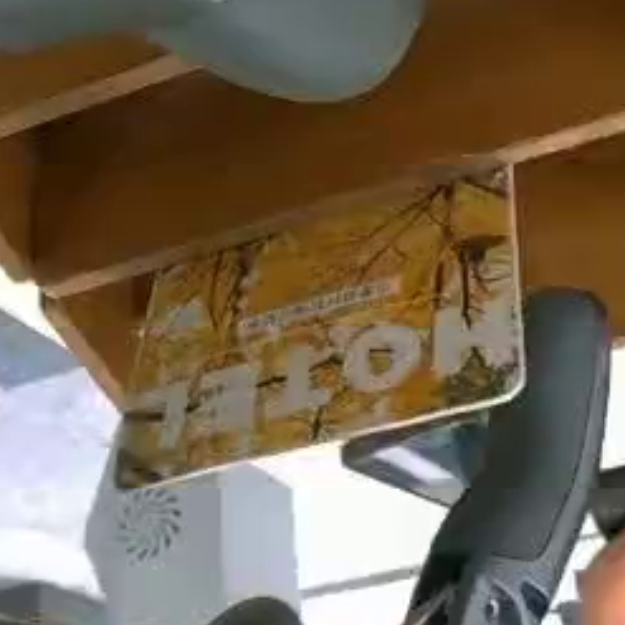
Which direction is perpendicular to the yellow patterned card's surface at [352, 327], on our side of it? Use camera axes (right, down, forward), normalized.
x=-0.45, y=-0.54, z=-0.71
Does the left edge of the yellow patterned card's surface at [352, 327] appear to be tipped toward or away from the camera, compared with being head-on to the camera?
Away
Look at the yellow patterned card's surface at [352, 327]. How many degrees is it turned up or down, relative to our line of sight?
36 deg up
